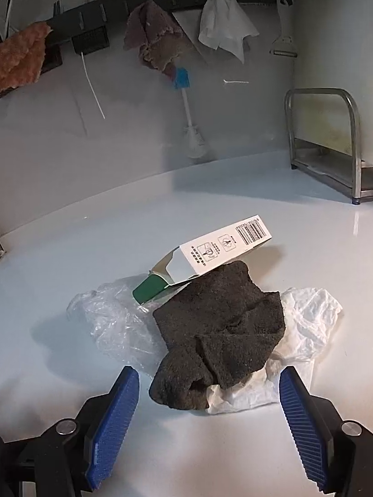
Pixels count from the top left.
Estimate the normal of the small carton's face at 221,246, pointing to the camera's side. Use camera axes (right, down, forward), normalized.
[0.45, -0.53, -0.72]
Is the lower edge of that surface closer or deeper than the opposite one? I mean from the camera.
Closer
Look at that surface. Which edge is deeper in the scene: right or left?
The right edge
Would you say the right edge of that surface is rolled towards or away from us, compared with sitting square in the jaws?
Away from us
